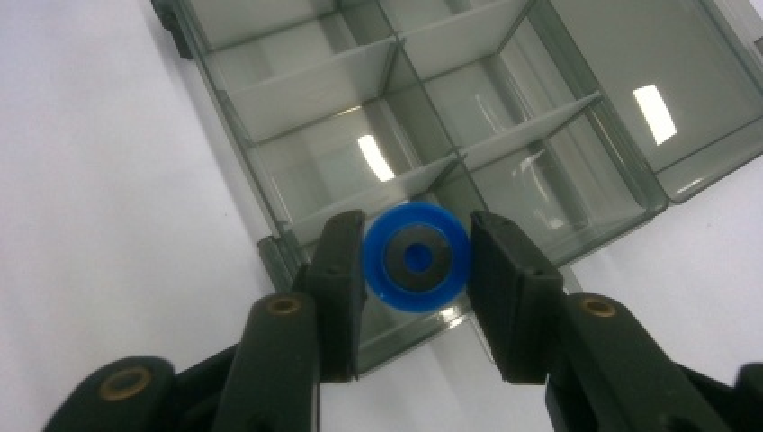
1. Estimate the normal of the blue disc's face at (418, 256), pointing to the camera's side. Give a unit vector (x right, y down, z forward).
(-0.07, -0.02, -1.00)
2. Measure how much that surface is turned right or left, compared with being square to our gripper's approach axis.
5 deg left.
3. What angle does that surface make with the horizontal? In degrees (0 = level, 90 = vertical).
16 deg.
